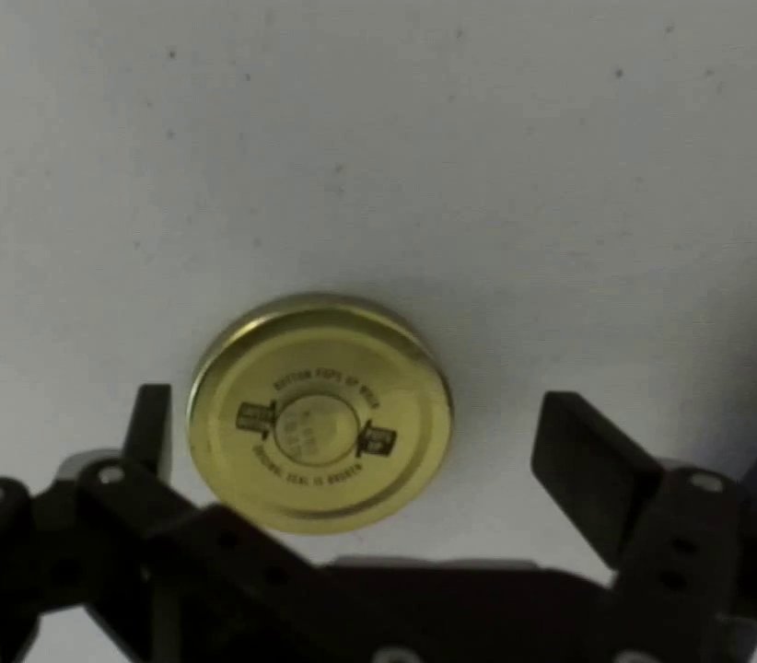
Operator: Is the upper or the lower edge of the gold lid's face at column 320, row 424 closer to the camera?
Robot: Upper
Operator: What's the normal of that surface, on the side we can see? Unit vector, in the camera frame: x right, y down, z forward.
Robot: x=0.16, y=0.35, z=-0.92
